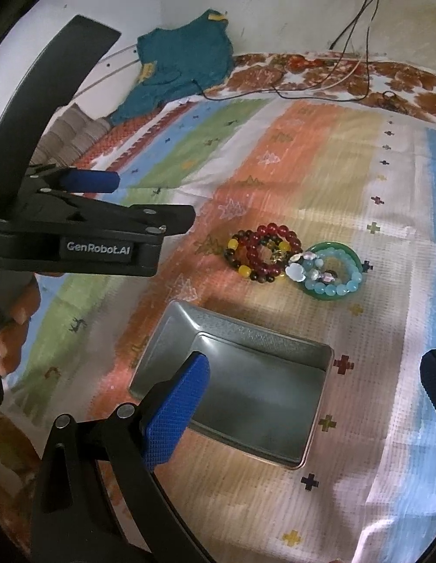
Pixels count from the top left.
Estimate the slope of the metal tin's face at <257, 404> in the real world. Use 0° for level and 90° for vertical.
1 deg
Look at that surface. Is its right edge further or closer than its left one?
Closer
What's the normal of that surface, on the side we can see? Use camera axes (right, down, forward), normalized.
[-0.30, -0.50, -0.81]
